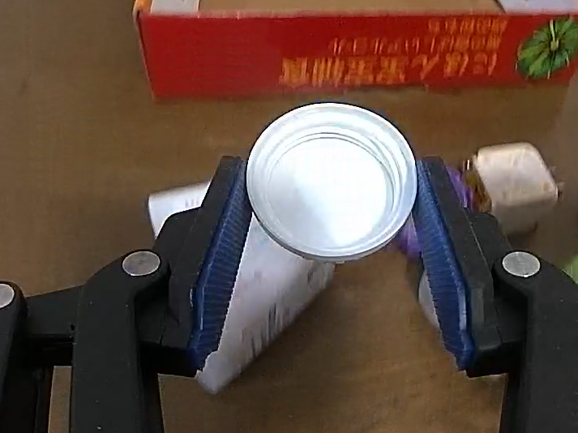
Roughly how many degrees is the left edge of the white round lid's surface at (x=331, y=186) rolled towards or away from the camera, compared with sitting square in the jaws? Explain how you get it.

Normal (right, down, forward): (0.04, -0.22, -0.97)
Line between the fingertips: (1.00, 0.02, -0.06)
Result: Towards the camera by 6 degrees.

